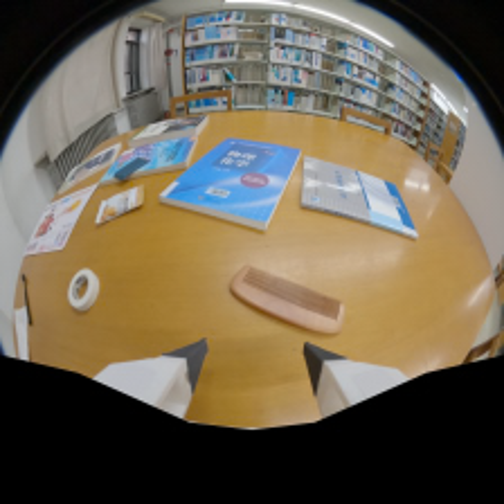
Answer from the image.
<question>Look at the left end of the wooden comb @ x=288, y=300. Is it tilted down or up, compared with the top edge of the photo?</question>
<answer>up</answer>
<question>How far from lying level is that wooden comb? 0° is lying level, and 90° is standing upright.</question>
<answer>0 degrees</answer>
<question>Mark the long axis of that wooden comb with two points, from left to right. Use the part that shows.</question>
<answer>x=234, y=276 and x=342, y=322</answer>
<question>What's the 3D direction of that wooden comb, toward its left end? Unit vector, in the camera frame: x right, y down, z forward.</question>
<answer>[-0.89, -0.37, 0.25]</answer>
